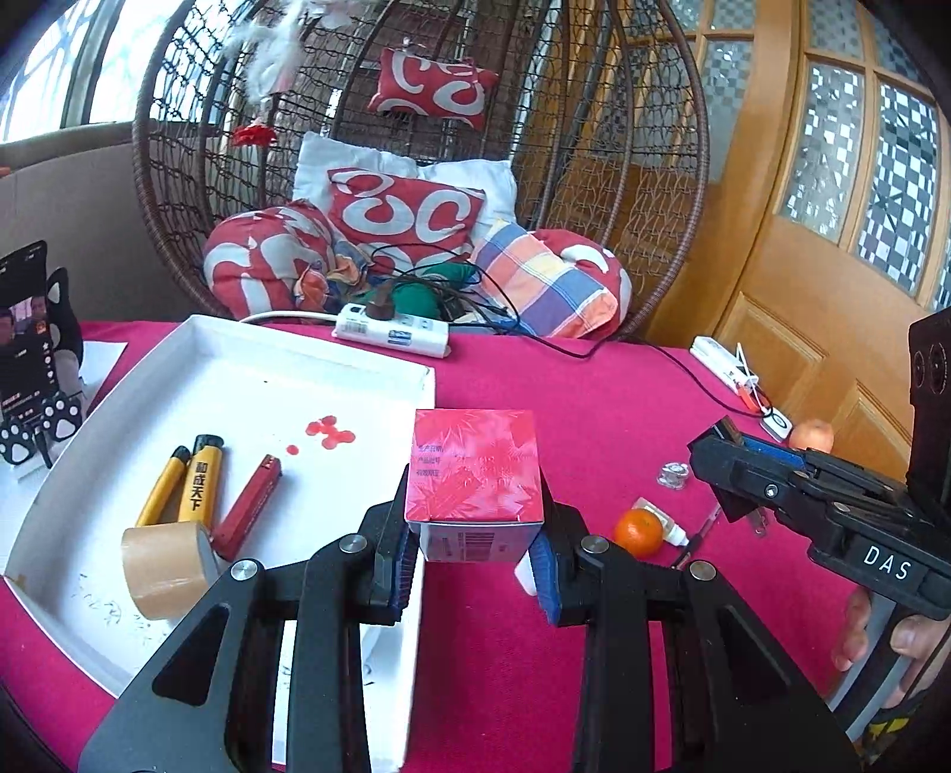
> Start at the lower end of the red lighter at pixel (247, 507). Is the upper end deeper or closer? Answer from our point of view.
deeper
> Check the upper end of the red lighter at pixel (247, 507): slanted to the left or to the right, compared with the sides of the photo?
right
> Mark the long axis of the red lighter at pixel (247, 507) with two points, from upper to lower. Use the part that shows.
(278, 459) and (219, 556)
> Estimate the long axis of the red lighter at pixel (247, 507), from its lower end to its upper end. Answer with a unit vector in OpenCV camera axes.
(0.12, -0.56, 0.82)
